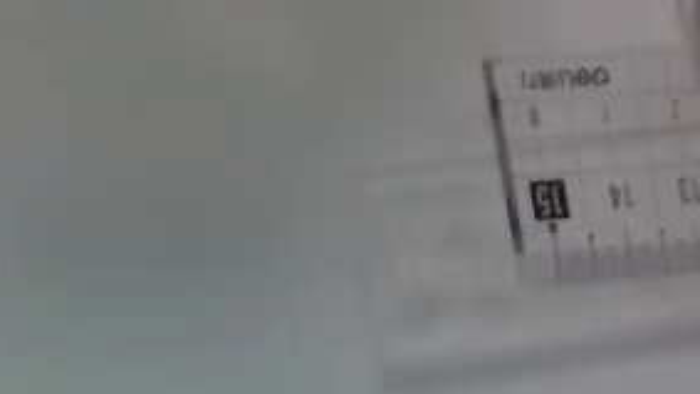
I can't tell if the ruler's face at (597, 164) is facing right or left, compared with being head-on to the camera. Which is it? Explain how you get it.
Normal (right, down, forward): (0.40, -0.36, -0.85)
Result: Right.
